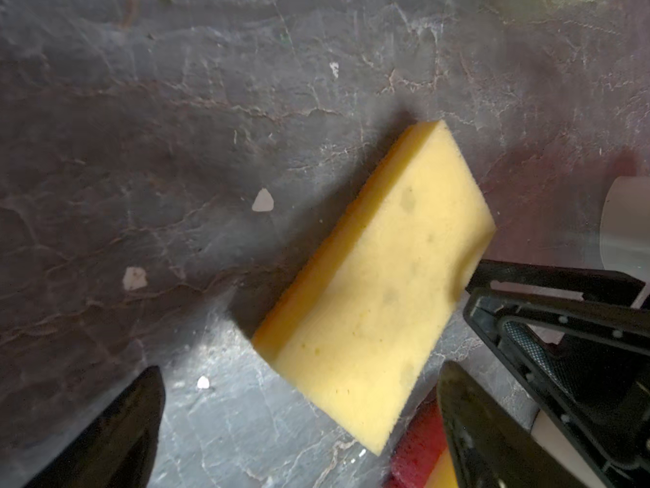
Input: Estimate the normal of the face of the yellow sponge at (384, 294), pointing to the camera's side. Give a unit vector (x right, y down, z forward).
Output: [0.57, 0.18, -0.80]
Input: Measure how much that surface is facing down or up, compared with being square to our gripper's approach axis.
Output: up by 22 degrees
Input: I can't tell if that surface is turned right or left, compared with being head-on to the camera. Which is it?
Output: right
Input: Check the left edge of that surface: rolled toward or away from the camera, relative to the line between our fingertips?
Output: toward
